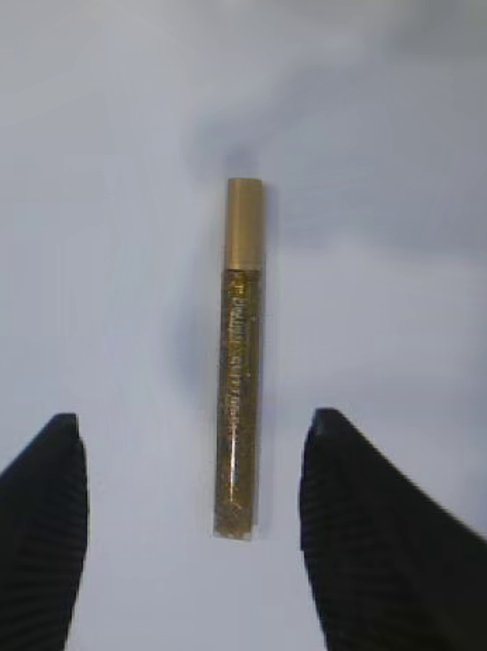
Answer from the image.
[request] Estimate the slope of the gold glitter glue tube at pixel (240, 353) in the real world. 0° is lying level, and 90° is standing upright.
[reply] 0 degrees
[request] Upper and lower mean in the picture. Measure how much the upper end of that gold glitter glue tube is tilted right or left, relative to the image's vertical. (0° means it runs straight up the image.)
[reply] right by 2 degrees
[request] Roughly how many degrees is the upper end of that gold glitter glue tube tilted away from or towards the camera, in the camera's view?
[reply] towards by 9 degrees
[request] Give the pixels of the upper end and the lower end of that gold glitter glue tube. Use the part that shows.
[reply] (246, 179) and (235, 538)
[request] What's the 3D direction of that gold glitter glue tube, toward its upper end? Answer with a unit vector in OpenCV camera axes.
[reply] [0.03, -0.99, -0.11]
